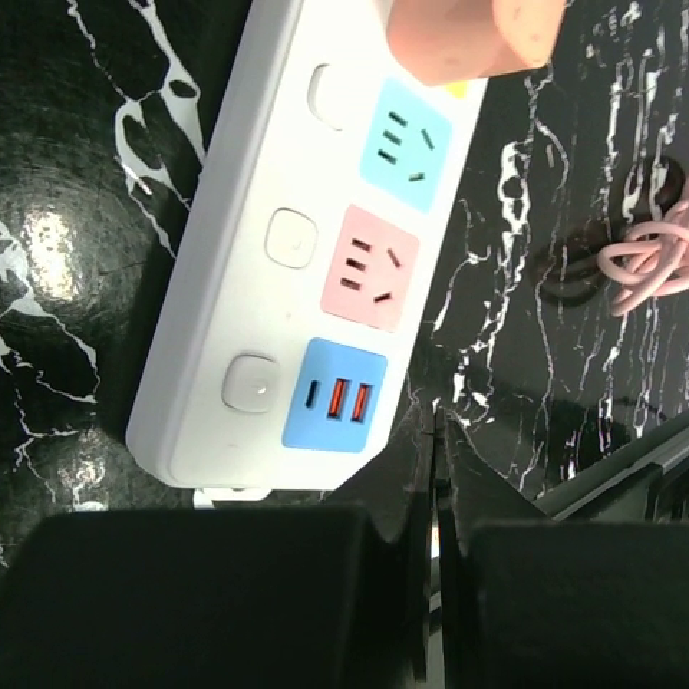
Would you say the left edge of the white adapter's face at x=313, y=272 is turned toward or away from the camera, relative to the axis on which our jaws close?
Toward the camera
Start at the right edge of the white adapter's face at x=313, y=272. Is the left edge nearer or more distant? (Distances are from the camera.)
Nearer
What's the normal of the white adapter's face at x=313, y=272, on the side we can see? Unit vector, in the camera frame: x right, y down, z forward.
x=0.60, y=0.17, z=-0.79
